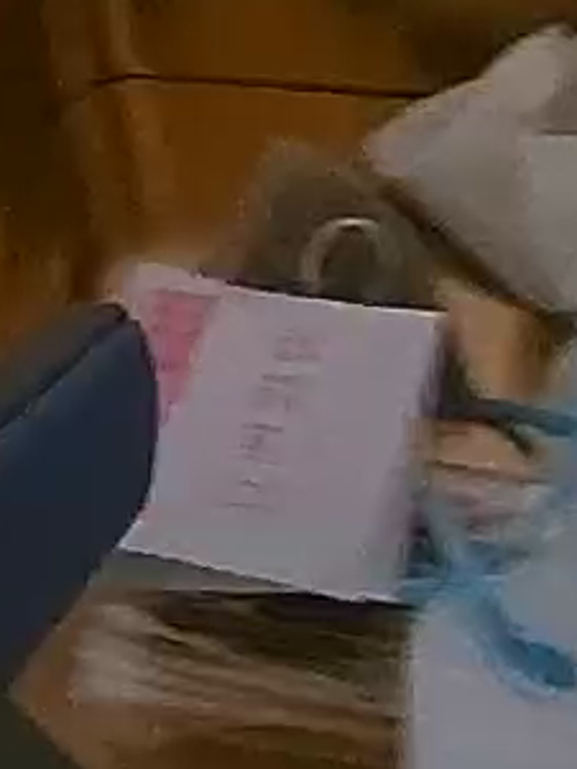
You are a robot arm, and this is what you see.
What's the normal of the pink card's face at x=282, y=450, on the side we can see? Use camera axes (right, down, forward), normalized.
x=-0.11, y=-0.51, z=-0.85

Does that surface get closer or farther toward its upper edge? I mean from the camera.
farther

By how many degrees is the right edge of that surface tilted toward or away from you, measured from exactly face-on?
7 degrees toward

